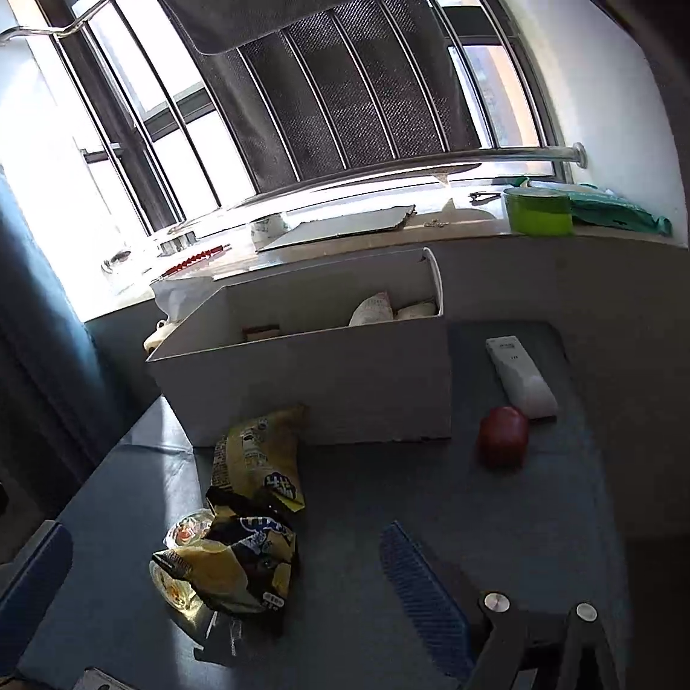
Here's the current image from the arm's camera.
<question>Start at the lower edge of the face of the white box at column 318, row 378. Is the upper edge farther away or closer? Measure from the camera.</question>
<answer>Closer.</answer>
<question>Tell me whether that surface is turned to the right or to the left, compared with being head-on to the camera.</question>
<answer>Left.</answer>
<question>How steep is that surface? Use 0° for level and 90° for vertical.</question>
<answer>90 degrees.</answer>
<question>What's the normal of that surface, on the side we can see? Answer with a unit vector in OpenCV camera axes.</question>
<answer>(-0.13, 0.48, -0.87)</answer>
